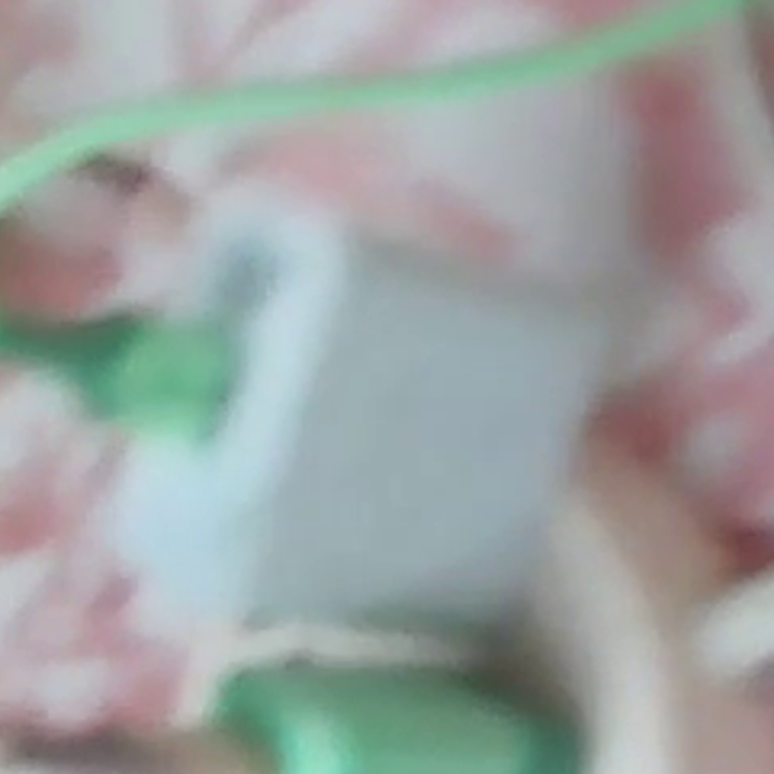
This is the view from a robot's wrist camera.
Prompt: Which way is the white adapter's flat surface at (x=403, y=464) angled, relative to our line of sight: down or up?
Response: Down.

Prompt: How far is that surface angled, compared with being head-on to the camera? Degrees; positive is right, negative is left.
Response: 37

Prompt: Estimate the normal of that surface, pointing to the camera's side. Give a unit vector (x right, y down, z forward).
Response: x=0.56, y=0.34, z=-0.76

